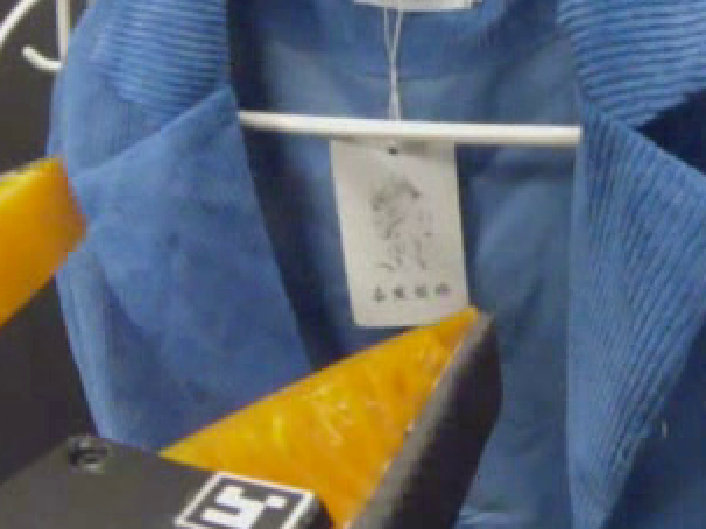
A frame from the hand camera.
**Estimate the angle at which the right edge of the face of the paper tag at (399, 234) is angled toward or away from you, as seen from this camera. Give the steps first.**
Normal (right, down, forward): x=-0.14, y=0.37, z=-0.92
Result: 5° toward

